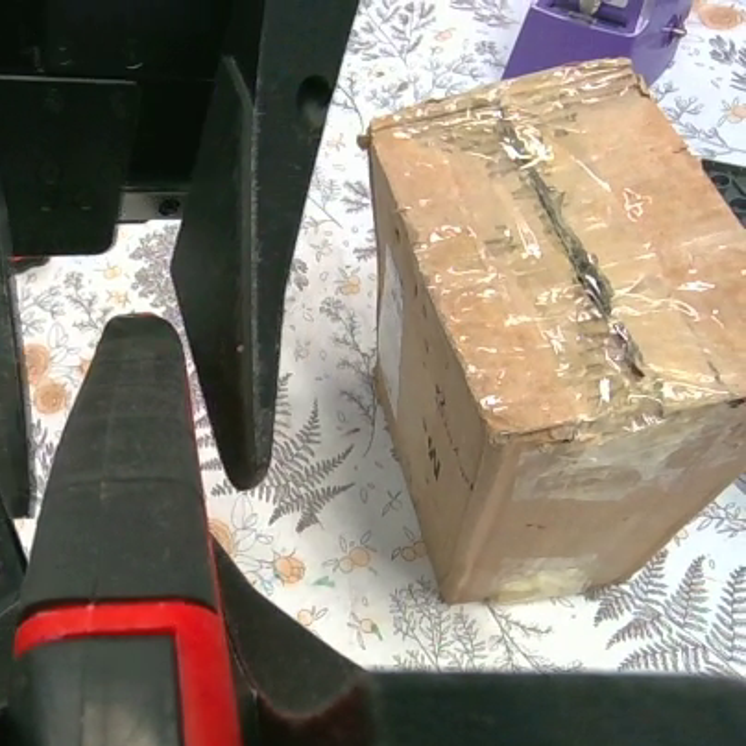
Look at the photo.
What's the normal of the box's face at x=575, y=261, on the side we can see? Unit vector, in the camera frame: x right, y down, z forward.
x=-0.01, y=-0.53, z=-0.85

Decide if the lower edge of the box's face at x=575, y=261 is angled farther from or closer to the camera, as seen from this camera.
closer

